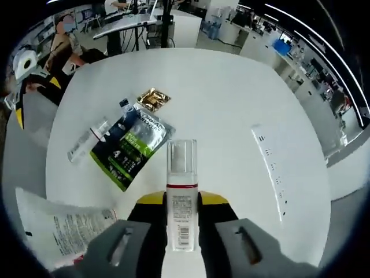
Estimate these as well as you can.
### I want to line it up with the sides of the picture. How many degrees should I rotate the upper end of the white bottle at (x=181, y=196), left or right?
0°

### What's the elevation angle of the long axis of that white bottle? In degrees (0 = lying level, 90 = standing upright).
16°

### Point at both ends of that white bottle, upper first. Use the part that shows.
(x=181, y=139) and (x=182, y=251)

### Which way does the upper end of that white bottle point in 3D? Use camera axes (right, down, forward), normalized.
(-0.01, -0.99, 0.16)

